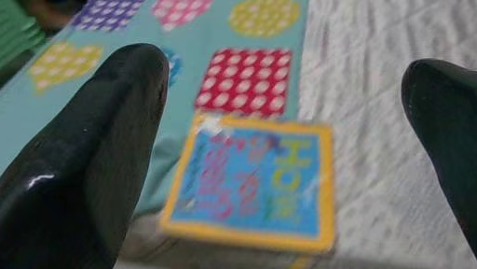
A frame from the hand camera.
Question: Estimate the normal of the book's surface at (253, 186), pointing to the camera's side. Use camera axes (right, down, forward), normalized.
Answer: x=-0.09, y=-0.57, z=-0.81

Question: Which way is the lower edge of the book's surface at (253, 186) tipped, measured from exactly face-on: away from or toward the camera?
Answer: toward the camera

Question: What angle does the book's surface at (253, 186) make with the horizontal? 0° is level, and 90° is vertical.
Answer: 2°

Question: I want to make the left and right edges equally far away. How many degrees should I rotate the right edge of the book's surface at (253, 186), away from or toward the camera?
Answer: turn it 4° away from the camera

